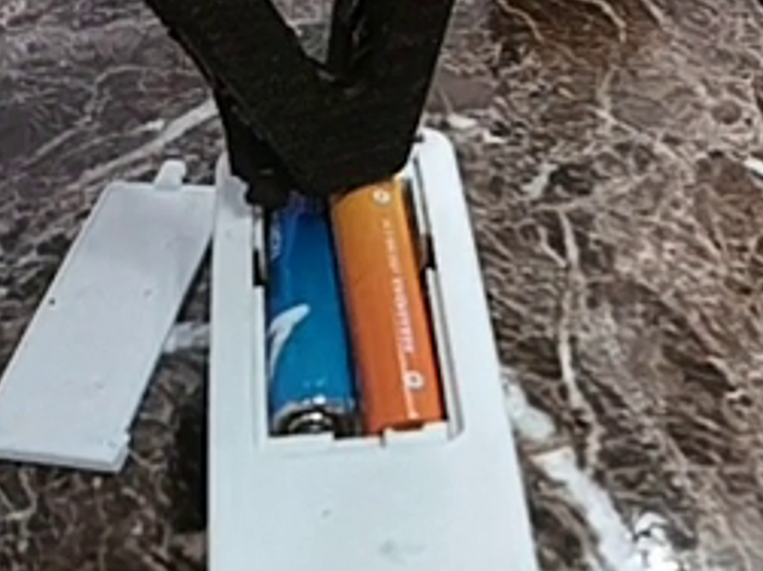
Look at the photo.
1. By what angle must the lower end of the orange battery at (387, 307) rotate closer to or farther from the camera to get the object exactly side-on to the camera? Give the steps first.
Ends: lower (407, 428); upper (368, 185)
Axis, upper to lower (right, down, forward): (0.12, 0.75, -0.65)
Result: turn it farther from the camera by 40 degrees
